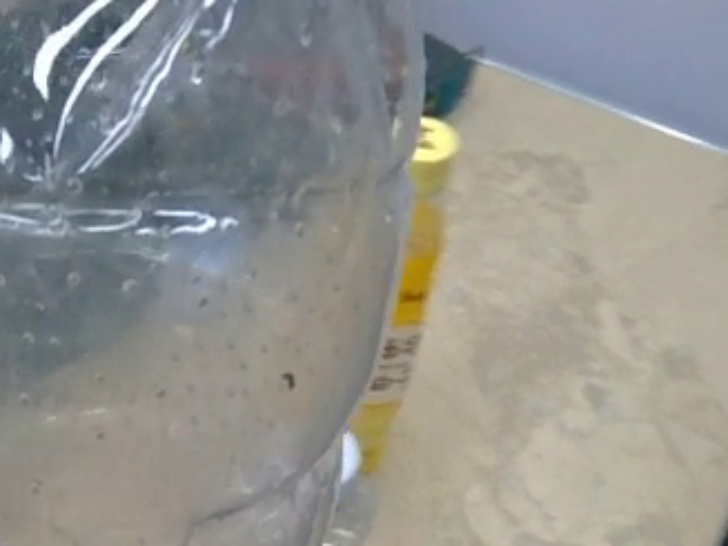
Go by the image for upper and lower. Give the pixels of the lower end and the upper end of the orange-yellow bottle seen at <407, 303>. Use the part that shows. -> <367, 473> and <450, 121>
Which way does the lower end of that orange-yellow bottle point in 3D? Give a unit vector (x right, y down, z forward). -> x=-0.13, y=0.80, z=0.58
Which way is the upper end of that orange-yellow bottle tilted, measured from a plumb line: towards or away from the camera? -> away
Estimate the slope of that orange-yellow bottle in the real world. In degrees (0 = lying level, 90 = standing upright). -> 81 degrees
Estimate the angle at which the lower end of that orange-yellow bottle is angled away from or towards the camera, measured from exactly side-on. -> 38 degrees away
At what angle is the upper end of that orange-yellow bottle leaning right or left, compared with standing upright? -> 4 degrees left
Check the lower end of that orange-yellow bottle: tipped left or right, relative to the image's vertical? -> left
